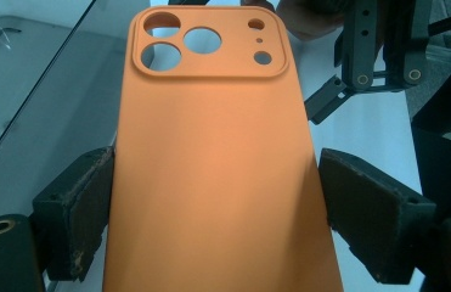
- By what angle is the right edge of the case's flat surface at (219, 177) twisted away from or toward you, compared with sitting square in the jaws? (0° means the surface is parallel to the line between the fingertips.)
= 2° away
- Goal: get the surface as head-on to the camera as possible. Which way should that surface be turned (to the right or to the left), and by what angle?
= turn it 8° left
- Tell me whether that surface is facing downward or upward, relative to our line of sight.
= up
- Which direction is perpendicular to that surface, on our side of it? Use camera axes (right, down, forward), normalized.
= x=0.15, y=-0.38, z=-0.91
